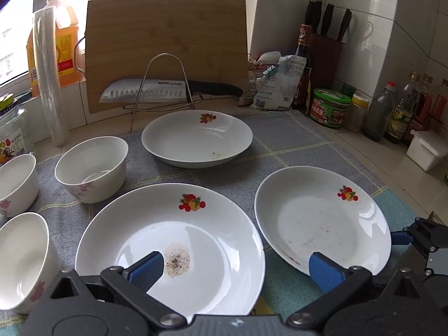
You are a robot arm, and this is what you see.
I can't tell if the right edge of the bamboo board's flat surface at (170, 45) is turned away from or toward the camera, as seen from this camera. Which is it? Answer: Away.
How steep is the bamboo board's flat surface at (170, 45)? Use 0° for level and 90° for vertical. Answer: 71 deg.
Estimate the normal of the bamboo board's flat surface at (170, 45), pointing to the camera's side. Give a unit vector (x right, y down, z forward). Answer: x=0.44, y=0.27, z=-0.86
